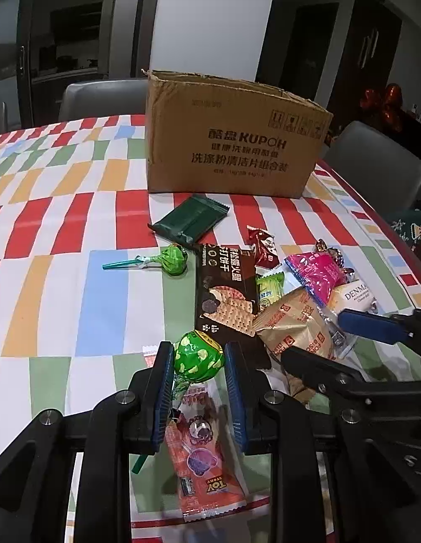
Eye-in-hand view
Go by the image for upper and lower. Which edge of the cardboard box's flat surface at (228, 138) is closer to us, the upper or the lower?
upper
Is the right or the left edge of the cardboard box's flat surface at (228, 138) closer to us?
left
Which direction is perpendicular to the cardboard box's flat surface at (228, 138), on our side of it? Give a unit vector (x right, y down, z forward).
x=0.20, y=0.77, z=-0.60
